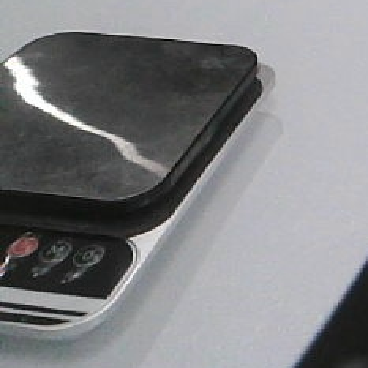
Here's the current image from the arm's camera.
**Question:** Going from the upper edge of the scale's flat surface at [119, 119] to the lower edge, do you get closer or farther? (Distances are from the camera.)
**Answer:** closer

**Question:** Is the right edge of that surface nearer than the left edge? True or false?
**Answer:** true

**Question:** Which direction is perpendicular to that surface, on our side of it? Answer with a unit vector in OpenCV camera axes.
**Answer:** (-0.15, -0.79, -0.60)

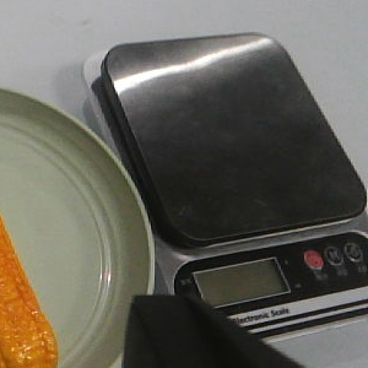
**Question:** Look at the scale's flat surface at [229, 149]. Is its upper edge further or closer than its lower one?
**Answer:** further

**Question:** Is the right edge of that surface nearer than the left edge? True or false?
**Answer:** false

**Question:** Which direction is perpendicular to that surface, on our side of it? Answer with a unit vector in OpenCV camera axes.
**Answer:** (0.44, -0.46, -0.77)

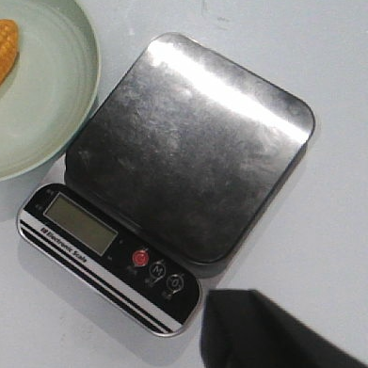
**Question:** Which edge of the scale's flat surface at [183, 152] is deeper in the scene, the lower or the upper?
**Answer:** upper

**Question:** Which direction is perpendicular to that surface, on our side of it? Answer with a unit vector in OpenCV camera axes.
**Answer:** (0.10, -0.29, -0.95)

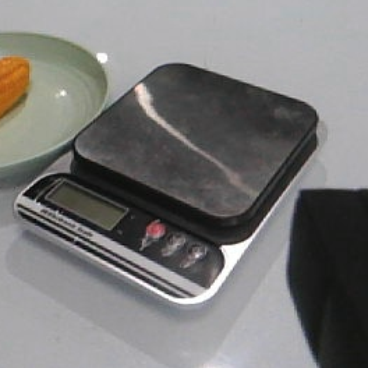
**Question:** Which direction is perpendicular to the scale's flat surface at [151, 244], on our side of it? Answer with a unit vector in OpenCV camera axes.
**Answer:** (-0.06, -0.69, -0.72)

